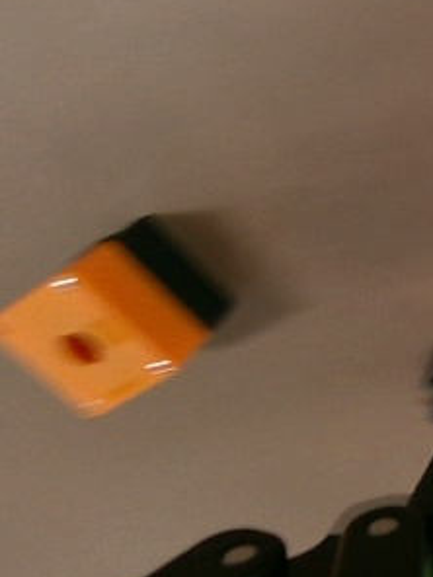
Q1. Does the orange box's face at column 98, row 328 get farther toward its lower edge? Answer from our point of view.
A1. Yes.

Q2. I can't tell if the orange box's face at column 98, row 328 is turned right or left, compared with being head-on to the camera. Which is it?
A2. Left.

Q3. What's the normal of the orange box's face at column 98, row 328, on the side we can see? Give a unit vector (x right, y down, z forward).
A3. (-0.47, 0.55, -0.70)

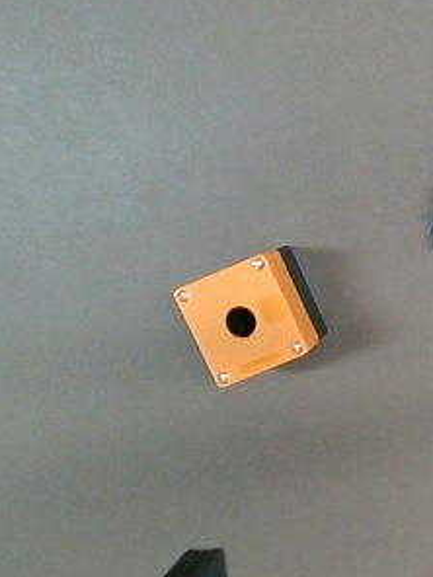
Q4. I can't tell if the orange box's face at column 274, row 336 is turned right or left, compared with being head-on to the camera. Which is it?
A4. Left.

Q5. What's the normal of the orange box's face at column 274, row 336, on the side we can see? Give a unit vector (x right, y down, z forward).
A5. (-0.34, 0.16, -0.93)

